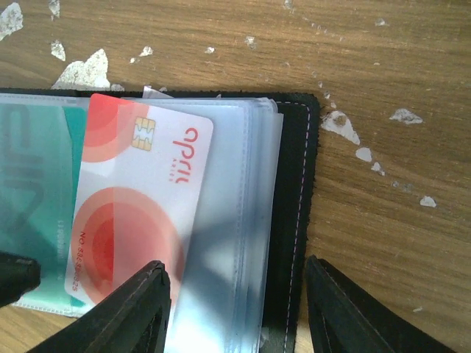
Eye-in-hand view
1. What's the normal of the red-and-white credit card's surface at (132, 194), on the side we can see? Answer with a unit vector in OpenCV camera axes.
[-0.34, 0.09, -0.94]
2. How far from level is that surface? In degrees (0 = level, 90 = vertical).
1 degree
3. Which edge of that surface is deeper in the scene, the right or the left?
left
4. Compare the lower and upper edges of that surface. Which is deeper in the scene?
lower
